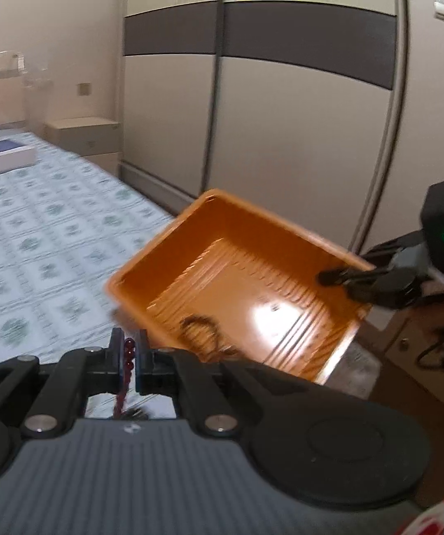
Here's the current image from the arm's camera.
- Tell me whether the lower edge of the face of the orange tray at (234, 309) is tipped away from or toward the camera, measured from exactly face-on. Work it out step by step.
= Normal (right, down, forward): (-0.06, -0.64, -0.77)
Result: toward
